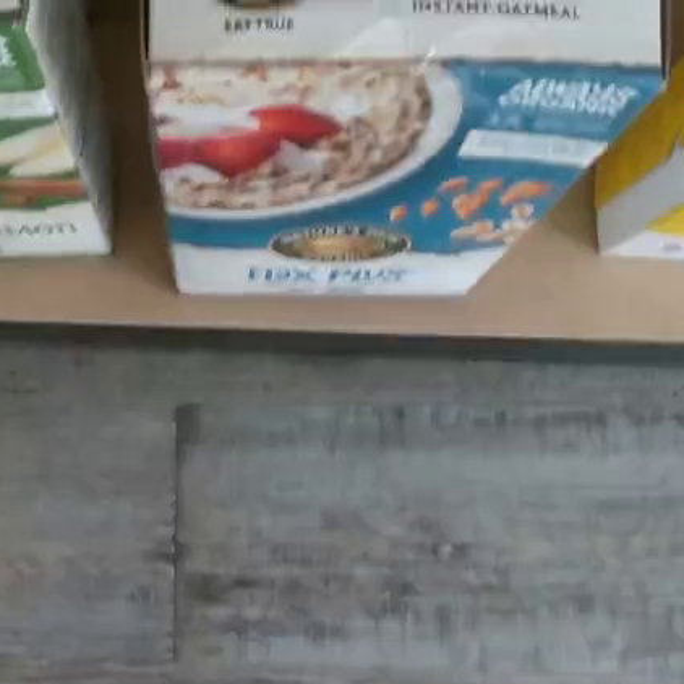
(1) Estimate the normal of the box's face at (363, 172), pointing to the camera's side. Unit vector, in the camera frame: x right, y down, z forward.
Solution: (0.01, 0.97, -0.25)
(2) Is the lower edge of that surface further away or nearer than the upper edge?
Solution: Further away.
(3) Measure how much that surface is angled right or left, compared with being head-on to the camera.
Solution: 5° right.
